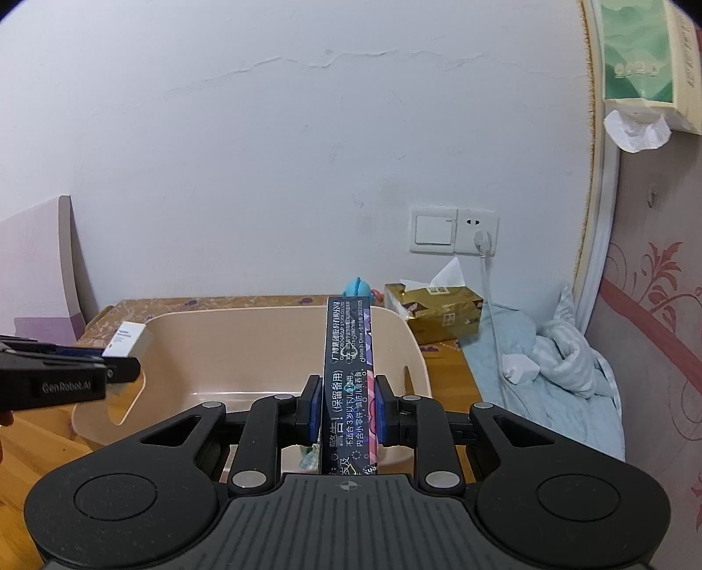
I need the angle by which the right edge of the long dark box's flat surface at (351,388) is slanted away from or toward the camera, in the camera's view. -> Toward the camera by 3 degrees.
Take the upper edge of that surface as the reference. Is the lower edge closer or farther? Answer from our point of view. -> Closer.
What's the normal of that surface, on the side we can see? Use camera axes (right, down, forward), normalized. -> (-0.05, -0.76, -0.65)
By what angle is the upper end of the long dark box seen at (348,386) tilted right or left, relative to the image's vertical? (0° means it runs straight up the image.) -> Right by 3 degrees.
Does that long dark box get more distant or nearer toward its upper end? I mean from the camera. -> More distant.
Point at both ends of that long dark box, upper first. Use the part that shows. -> (352,296) and (344,474)
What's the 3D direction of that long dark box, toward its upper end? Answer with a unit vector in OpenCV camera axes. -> (0.03, -0.64, 0.76)
